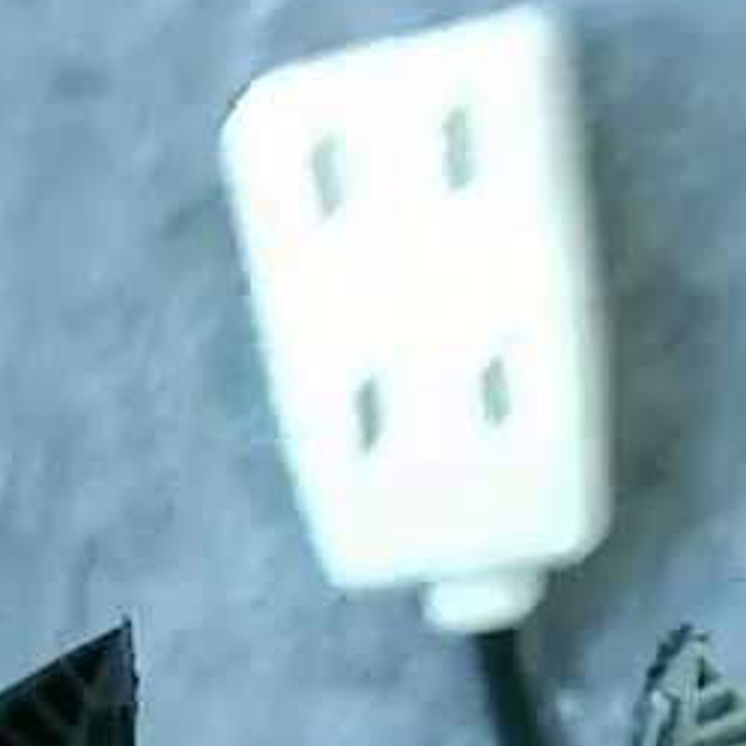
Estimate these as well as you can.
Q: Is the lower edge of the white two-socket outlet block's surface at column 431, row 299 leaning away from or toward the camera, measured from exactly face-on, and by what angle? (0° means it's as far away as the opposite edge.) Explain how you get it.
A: Normal (right, down, forward): [-0.19, 0.18, -0.96]
Result: Away by 8 degrees.
